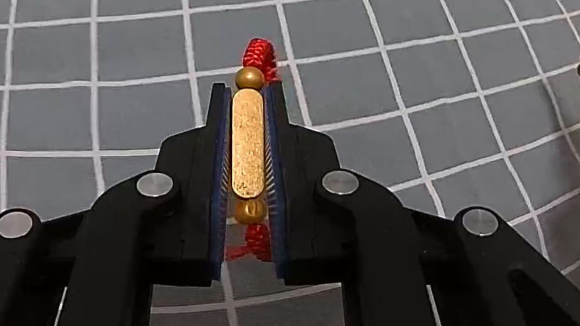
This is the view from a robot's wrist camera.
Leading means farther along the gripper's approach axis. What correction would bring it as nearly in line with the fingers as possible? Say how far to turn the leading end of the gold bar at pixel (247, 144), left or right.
0°

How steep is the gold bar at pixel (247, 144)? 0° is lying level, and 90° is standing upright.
8°

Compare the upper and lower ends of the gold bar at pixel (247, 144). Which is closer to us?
Lower

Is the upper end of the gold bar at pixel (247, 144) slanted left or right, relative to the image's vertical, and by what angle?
1° left

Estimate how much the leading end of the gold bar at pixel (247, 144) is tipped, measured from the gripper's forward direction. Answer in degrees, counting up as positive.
29

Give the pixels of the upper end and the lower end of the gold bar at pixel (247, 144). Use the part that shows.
(246, 89) and (247, 198)

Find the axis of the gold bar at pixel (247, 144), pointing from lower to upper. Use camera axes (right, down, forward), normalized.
(-0.07, -0.91, 0.41)

